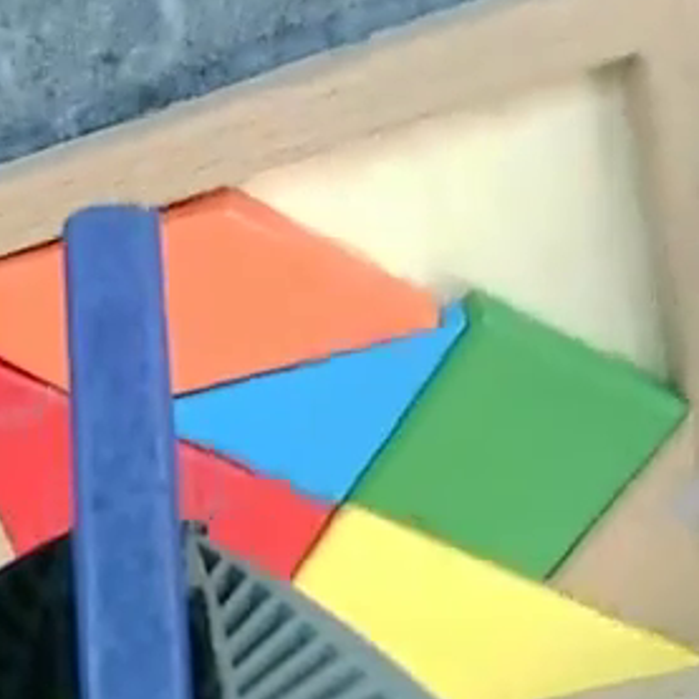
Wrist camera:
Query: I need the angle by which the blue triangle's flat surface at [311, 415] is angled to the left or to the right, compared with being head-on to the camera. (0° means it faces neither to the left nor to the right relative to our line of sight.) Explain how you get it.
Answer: Normal (right, down, forward): (0.11, 0.44, -0.89)
Result: to the right by 5°
